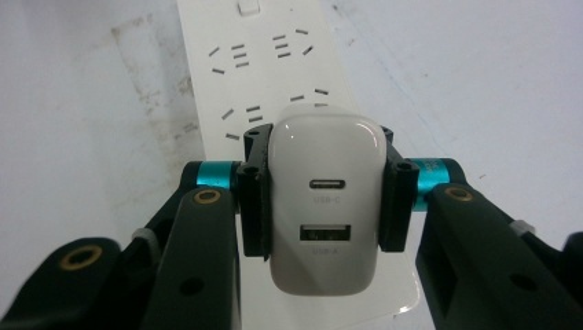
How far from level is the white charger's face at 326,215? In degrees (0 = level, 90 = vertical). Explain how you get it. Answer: Normal (right, down, forward): (0.00, 0.20, -0.98)
Up: (0.00, -0.27, -0.96)
Result: 27°.
